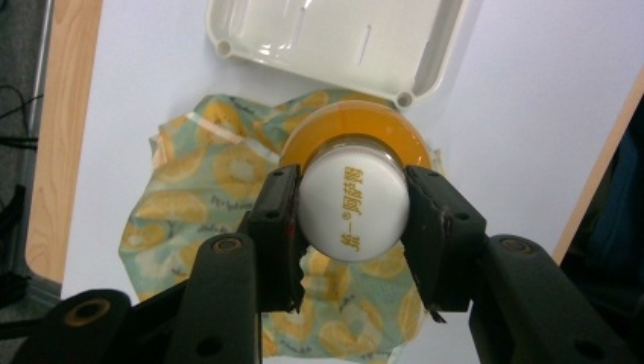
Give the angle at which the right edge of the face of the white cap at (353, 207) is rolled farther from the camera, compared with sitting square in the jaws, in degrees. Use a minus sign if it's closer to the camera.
-5

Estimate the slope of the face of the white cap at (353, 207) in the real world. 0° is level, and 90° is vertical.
4°

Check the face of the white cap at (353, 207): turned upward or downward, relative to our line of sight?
down

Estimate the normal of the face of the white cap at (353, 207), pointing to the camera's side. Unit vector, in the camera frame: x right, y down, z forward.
x=-0.08, y=0.21, z=-0.97

